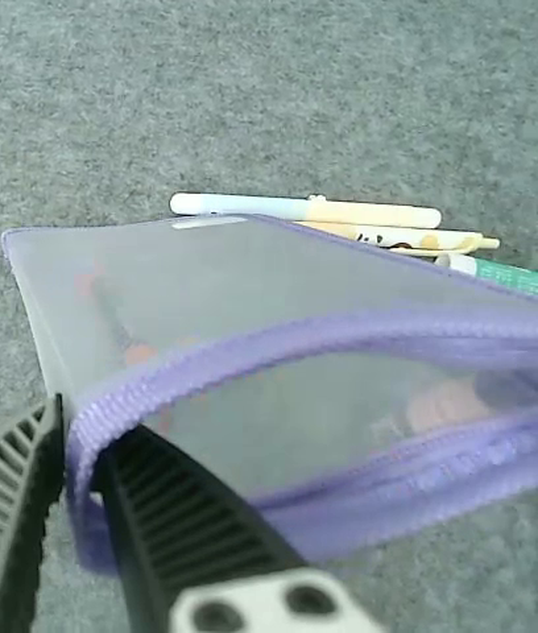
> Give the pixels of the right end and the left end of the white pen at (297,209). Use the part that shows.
(441,219) and (170,200)
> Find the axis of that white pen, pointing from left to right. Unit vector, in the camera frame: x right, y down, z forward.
(0.96, 0.07, 0.25)
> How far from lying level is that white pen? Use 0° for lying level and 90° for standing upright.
2°
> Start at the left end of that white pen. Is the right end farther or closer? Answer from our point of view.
Farther
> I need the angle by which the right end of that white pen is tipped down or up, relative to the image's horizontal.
4° down
